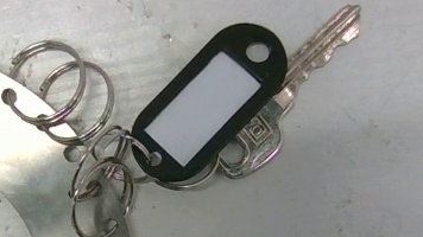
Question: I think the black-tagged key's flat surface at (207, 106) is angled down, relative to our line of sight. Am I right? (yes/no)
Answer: No

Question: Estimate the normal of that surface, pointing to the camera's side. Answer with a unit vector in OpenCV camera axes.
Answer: [0.11, -0.29, -0.95]

